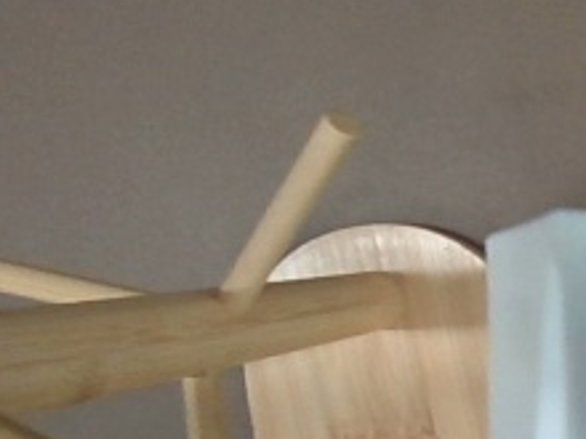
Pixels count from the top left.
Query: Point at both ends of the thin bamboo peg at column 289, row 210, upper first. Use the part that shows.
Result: column 347, row 114 and column 230, row 307
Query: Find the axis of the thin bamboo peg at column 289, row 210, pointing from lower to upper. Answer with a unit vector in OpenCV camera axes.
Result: x=0.40, y=-0.67, z=-0.62
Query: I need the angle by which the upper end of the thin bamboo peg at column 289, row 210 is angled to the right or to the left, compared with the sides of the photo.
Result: To the right by 31 deg.
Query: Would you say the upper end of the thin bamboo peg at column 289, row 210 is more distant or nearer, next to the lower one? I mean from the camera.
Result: Nearer.
